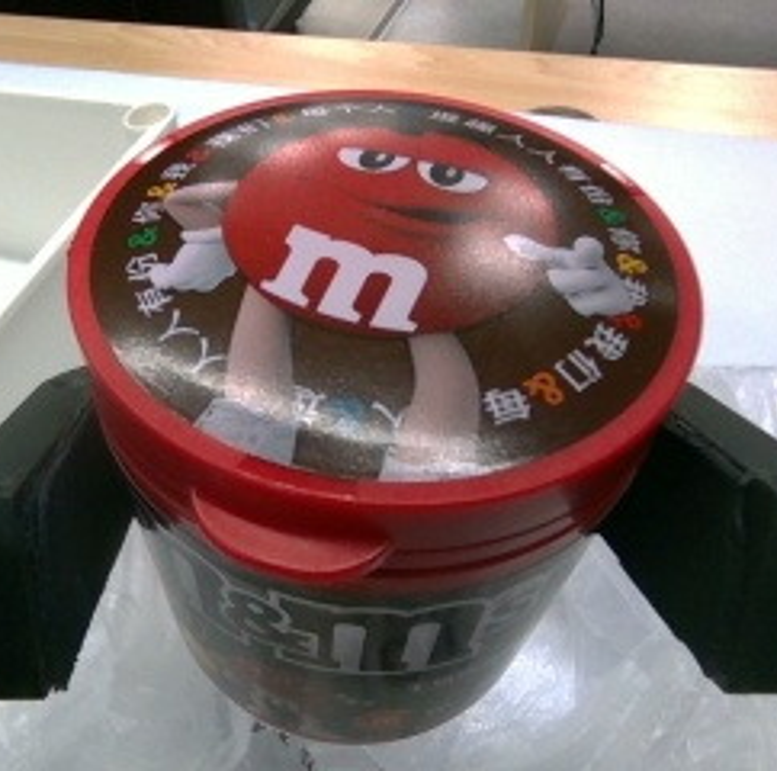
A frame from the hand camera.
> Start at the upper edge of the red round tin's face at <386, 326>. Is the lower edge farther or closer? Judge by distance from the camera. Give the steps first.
Normal (right, down, forward): x=0.09, y=-0.59, z=-0.80
Result: Closer
